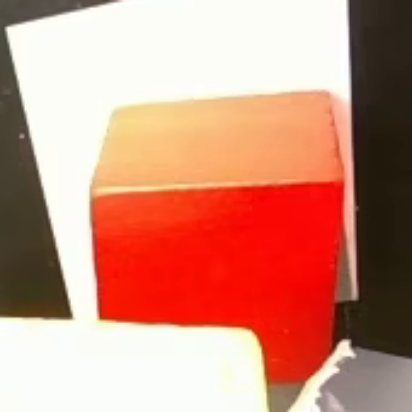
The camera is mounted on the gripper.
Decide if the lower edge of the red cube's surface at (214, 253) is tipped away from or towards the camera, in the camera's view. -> away from the camera
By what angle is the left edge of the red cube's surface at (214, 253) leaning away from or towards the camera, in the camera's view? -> 0°
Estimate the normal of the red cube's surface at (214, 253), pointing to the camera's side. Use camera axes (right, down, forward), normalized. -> (-0.01, 0.40, -0.91)
